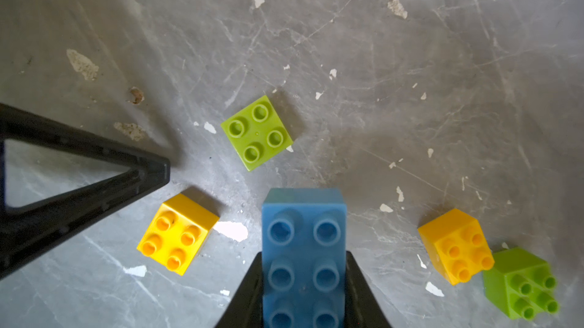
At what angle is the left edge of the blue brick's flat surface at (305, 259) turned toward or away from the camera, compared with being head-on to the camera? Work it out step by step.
Normal (right, down, forward): (-0.06, 0.01, -1.00)
Result: 0°

